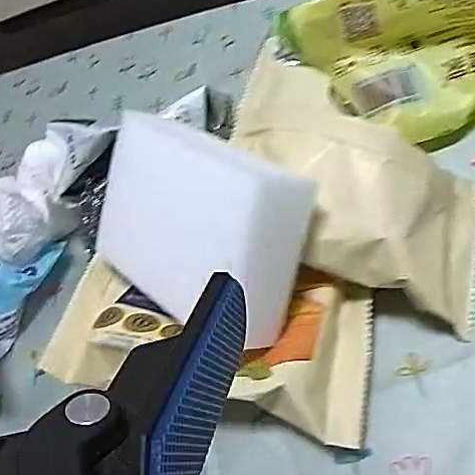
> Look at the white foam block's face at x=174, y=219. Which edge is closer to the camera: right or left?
Right
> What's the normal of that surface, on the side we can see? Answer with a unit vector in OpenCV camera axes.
[-0.74, 0.01, -0.68]
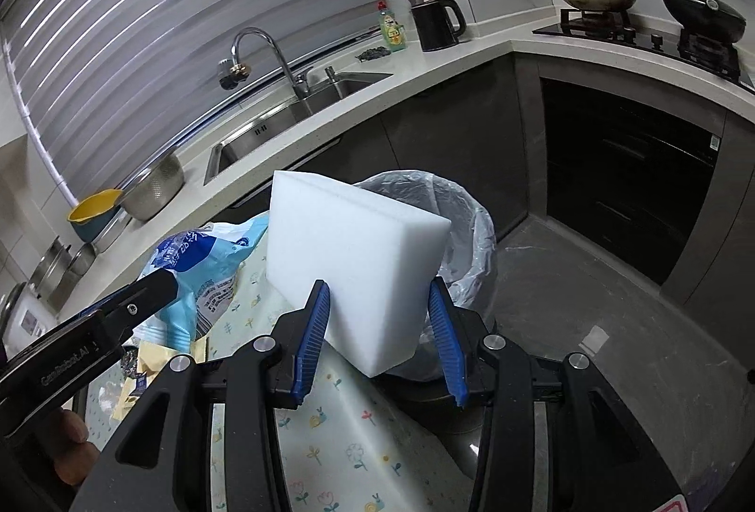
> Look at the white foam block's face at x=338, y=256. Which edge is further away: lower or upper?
Lower
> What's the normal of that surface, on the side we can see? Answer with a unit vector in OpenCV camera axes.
[-0.69, 0.10, -0.72]
